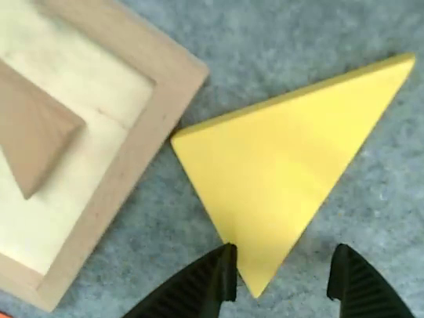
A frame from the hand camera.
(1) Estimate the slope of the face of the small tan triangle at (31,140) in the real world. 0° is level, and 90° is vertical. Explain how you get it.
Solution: Normal (right, down, forward): [-0.18, 0.42, -0.89]
Up: [-0.21, 0.41, -0.89]
Result: 1°
